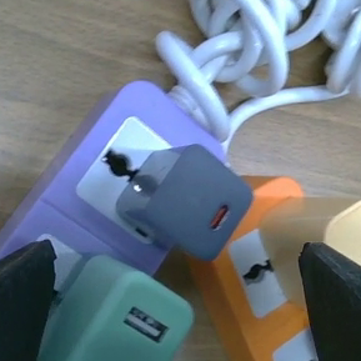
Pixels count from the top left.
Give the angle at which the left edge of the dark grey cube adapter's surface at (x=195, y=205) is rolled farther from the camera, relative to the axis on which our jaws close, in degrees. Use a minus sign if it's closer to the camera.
-23

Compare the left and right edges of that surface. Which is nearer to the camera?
left

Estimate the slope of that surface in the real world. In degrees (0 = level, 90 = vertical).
4 degrees

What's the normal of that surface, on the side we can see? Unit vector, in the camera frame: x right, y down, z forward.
x=0.36, y=0.05, z=-0.93

